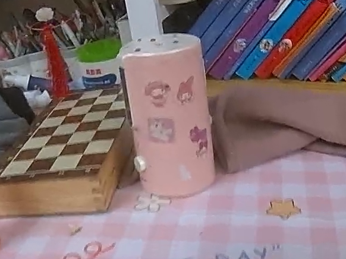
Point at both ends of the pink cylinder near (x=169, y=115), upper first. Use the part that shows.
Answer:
(x=159, y=35) and (x=180, y=196)
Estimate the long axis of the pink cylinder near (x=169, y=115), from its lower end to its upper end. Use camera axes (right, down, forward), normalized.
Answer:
x=-0.11, y=-0.91, z=-0.40
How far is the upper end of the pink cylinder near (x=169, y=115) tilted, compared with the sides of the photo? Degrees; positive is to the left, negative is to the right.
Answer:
7
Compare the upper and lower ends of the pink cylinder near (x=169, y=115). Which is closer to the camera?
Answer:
upper
